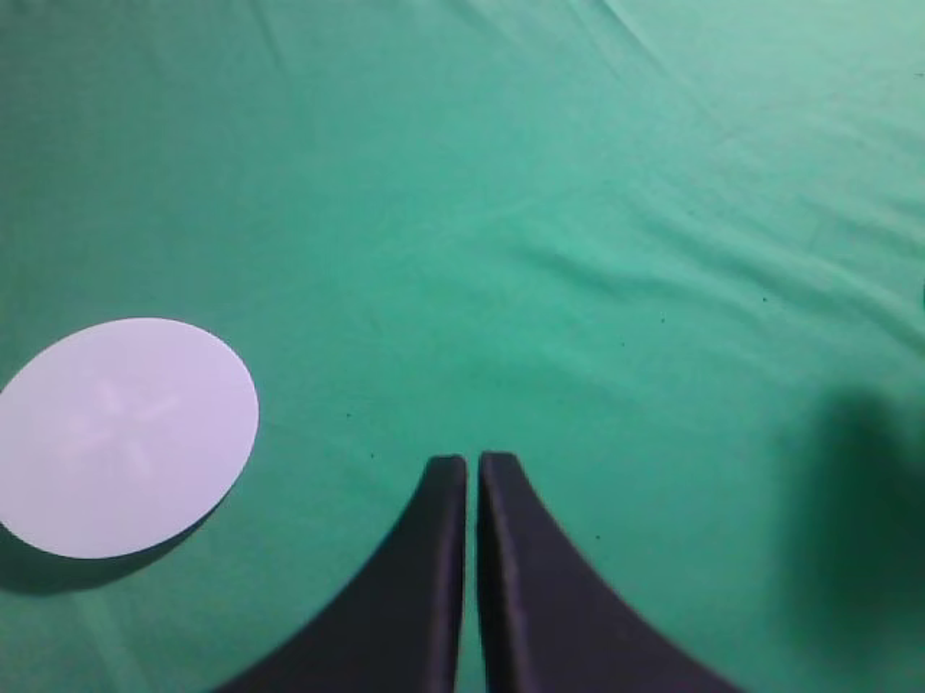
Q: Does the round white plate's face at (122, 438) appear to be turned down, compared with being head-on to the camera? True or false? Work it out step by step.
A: Normal (right, down, forward): [0.05, -0.51, -0.86]
Result: false
